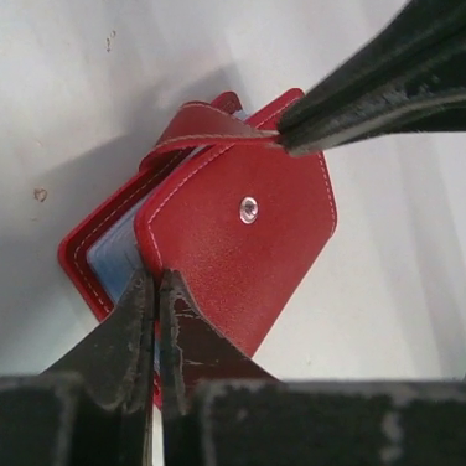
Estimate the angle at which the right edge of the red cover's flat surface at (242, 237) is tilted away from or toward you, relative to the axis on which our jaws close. 45° away
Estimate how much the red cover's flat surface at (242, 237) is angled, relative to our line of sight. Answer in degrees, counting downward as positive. 3
